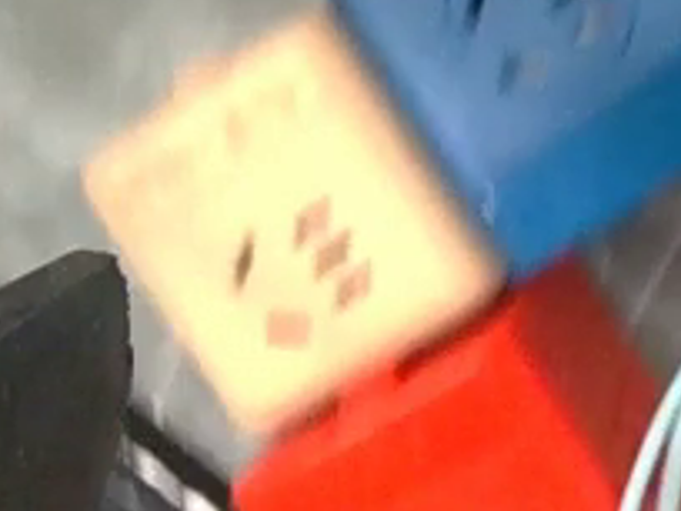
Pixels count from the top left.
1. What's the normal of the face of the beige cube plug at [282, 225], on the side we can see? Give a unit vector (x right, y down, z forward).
x=-0.34, y=0.26, z=-0.91
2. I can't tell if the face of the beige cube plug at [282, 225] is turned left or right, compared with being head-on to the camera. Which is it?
Left.
